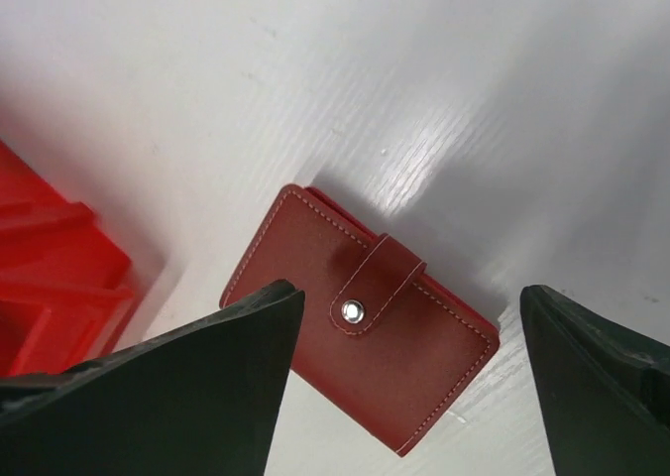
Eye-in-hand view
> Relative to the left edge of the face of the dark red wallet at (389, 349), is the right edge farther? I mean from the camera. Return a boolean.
False
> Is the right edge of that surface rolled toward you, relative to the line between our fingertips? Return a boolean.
True
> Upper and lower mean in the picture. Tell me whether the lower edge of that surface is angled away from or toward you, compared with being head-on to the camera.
Away from me
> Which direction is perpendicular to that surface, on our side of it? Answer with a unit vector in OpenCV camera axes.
x=-0.42, y=0.20, z=-0.88
